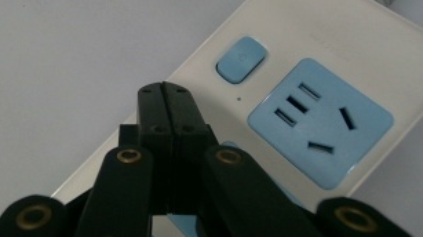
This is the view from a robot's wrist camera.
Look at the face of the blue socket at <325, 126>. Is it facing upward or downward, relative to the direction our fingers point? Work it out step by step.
Normal (right, down, forward): (0.06, -0.18, -0.98)
Fingers: (-0.25, -0.39, 0.88)
Result: up

